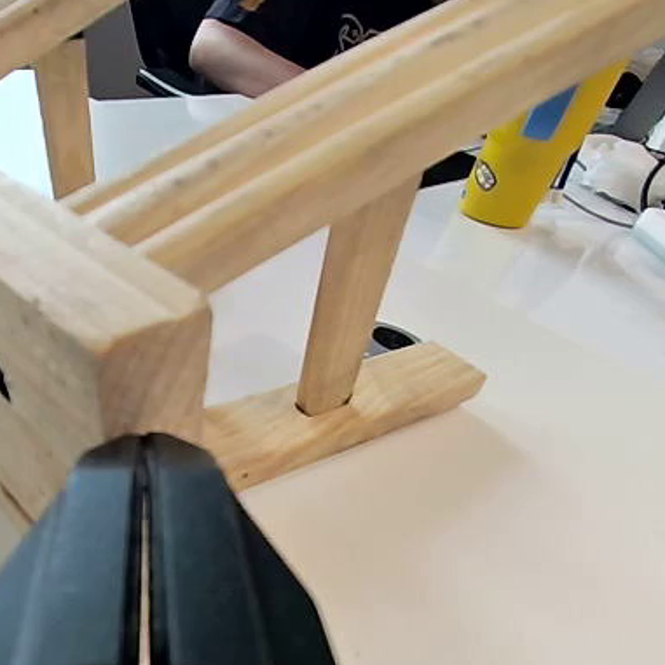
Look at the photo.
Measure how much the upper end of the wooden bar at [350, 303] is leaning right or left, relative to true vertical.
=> Left by 4 degrees.
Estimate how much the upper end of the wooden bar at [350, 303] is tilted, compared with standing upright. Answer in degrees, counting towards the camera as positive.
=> 4
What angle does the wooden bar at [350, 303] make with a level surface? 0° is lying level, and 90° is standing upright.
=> 84 degrees.
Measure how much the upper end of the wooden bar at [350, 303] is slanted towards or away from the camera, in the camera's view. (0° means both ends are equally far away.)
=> Towards by 31 degrees.
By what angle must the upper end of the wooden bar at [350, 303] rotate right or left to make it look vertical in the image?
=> Turn it left by 18 degrees.
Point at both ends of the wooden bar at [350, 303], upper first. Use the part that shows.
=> [392, 175] and [313, 415]
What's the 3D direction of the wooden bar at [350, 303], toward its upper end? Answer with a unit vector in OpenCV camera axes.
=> (0.22, -0.82, -0.53)
